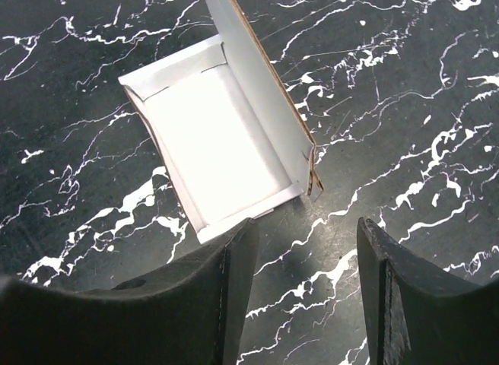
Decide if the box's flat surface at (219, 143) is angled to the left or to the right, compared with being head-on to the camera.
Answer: To the left.
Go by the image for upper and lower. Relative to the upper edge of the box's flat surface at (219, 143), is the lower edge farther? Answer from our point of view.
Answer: No.
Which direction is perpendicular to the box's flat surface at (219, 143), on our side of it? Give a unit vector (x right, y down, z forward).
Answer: (-0.09, -0.15, -0.99)
